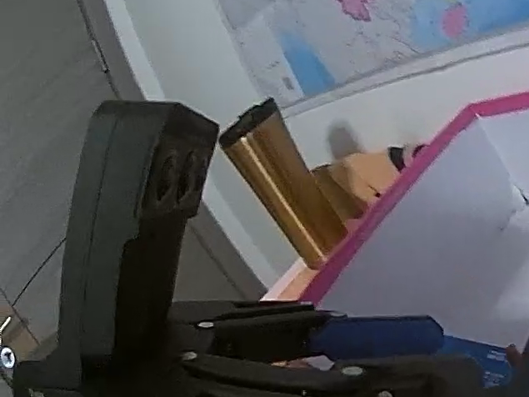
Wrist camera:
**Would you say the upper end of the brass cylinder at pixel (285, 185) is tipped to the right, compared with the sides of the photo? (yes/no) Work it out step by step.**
Ends: upper (242, 115); lower (333, 253)
Result: No

